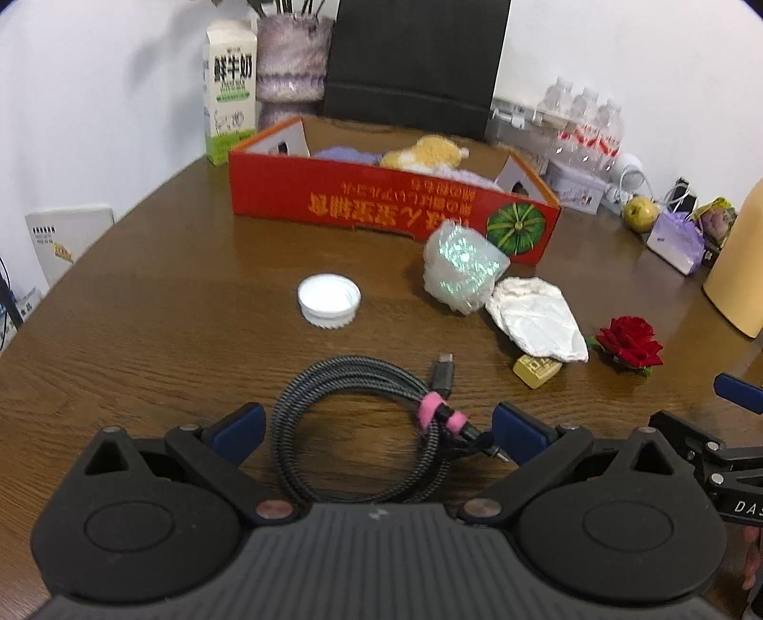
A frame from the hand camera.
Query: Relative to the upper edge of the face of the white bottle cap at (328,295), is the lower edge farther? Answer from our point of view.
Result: Nope
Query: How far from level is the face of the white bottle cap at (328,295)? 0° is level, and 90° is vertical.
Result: 3 deg
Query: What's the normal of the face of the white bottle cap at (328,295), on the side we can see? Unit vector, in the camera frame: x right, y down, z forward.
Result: (0.14, -0.73, -0.67)
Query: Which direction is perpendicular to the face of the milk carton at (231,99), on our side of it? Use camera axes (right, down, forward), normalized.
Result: (0.57, 0.57, -0.59)
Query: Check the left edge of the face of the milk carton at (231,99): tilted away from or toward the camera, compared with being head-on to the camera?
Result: Toward
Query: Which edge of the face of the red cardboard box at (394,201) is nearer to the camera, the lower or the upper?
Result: Upper
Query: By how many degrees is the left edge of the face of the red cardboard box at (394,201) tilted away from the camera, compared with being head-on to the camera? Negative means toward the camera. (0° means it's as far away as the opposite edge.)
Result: 6
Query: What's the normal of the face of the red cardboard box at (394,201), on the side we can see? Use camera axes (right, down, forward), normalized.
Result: (-0.12, 0.66, -0.74)
